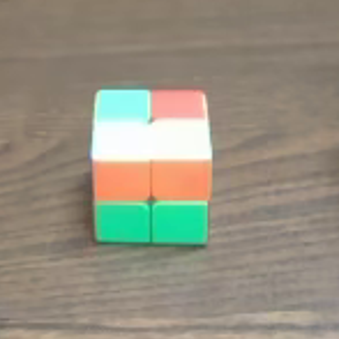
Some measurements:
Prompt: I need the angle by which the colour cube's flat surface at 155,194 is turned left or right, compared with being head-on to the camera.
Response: 1 deg right

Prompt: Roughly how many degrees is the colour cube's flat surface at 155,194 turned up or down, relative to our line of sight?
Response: 43 deg down

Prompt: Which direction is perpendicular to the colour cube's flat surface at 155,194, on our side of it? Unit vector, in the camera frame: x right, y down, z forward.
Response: x=0.02, y=0.65, z=-0.76

